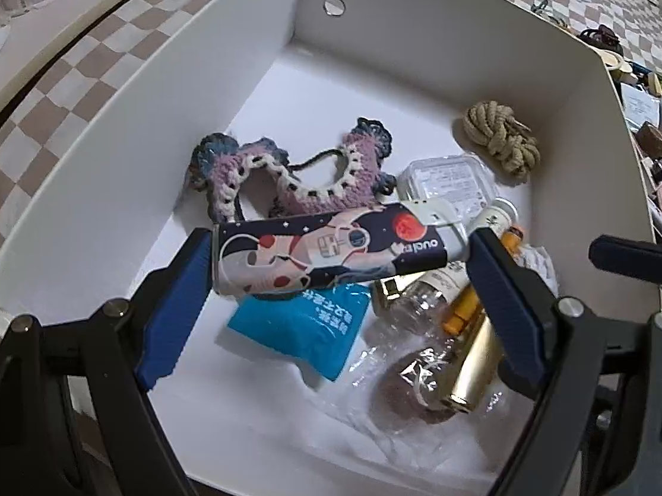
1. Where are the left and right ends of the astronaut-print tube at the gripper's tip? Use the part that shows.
(211,262) and (464,228)
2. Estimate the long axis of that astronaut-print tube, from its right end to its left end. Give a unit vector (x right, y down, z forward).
[-0.99, 0.13, -0.06]
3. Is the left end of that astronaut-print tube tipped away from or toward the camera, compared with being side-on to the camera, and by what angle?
Toward the camera by 5 degrees
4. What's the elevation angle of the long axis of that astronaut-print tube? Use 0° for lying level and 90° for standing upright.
10 degrees
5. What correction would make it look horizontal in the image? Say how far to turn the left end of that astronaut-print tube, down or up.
Turn it up by 8 degrees
